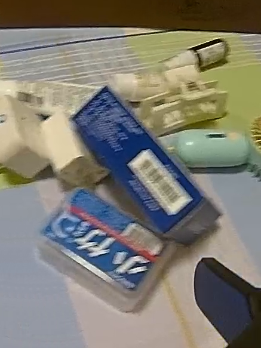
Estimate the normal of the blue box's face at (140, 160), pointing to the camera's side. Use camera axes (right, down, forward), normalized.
[-0.37, -0.25, -0.89]
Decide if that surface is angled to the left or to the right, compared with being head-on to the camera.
left
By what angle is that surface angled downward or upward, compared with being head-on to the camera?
17° up
